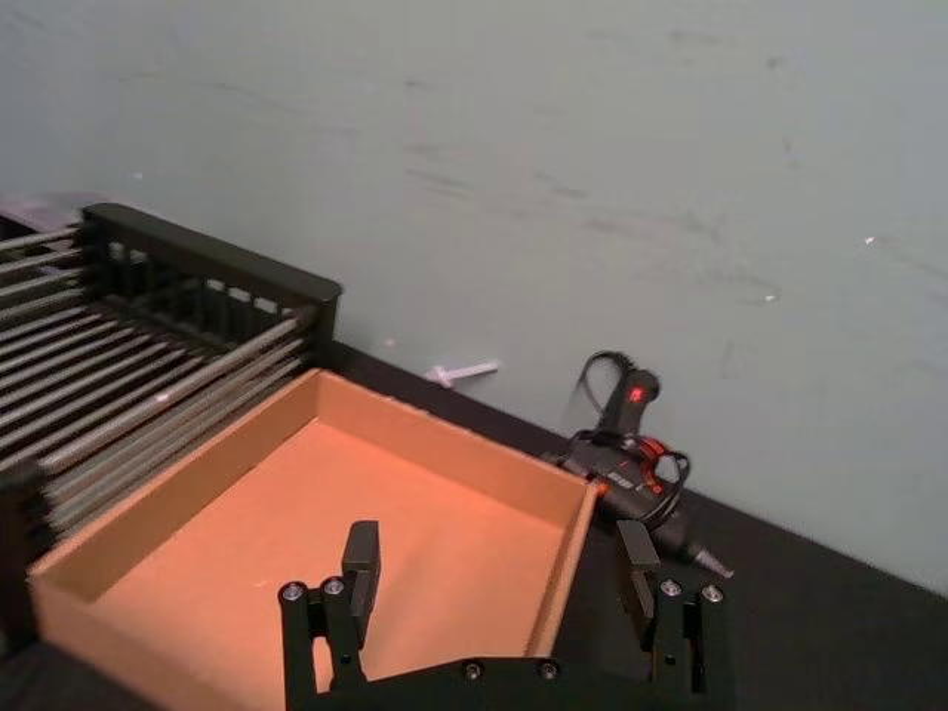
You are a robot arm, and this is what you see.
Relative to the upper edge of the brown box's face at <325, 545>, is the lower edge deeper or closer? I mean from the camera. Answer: Closer
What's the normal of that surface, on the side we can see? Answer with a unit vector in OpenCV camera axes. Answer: [0.21, -0.86, -0.47]
